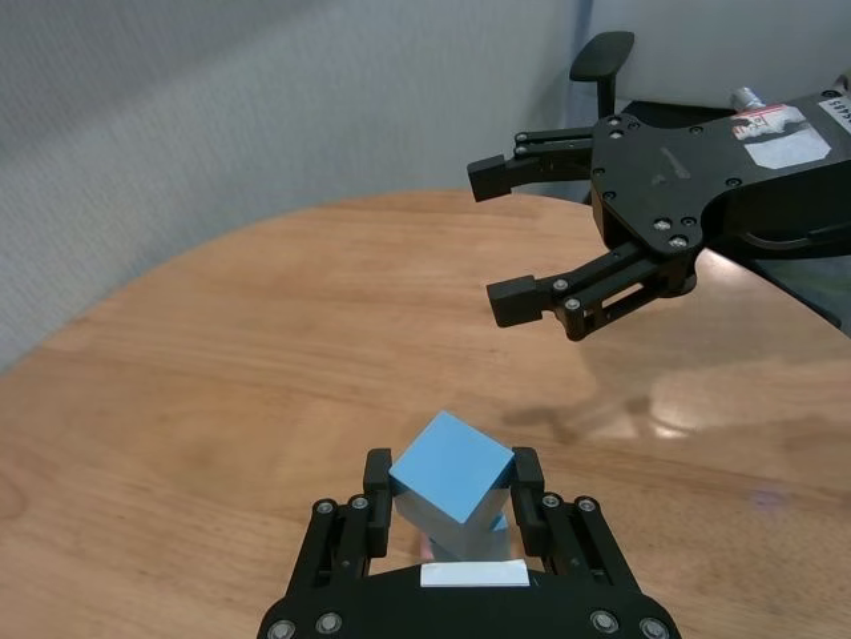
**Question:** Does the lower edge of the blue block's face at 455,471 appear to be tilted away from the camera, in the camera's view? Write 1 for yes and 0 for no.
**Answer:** 0

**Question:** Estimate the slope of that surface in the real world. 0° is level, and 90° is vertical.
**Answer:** 5°

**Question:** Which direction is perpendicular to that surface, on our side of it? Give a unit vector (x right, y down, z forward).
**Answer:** [-0.05, -0.68, -0.73]

